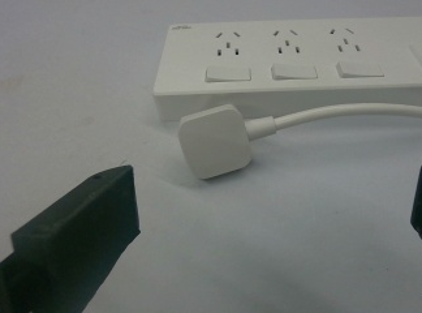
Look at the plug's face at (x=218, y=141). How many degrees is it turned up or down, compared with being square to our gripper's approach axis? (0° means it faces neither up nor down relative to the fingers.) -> 3° down
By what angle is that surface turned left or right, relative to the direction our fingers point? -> 11° right
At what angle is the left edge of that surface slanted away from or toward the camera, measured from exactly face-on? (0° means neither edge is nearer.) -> 6° toward the camera
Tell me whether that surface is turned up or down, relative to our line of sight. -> Down
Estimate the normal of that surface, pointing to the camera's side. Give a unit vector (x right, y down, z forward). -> (0.08, 0.35, -0.93)
